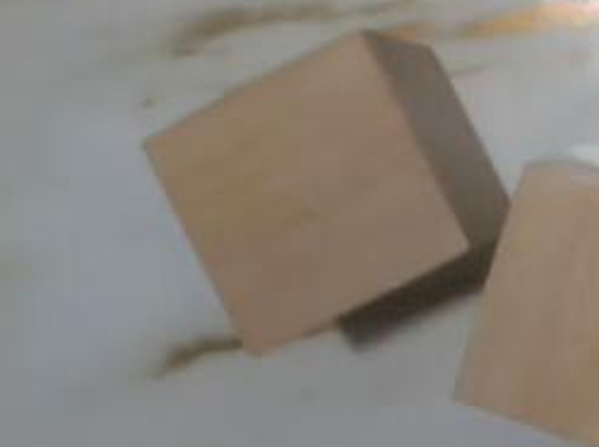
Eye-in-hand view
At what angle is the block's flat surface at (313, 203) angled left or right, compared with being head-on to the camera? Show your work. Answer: Normal (right, down, forward): [-0.40, 0.08, -0.91]
Result: Left by 23 degrees.
